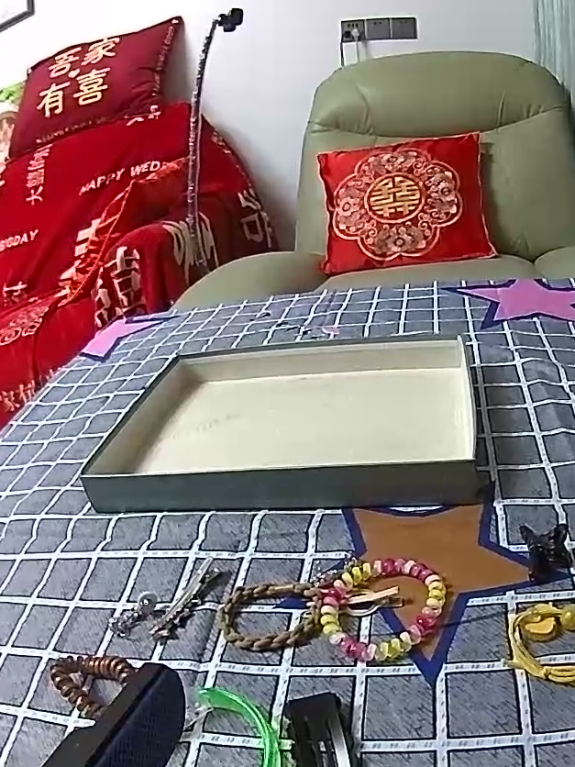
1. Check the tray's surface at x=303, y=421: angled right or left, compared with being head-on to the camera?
Left
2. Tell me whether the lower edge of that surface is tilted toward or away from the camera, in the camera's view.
Toward the camera
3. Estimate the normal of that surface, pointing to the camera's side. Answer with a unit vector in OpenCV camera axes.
[-0.17, -0.89, -0.43]
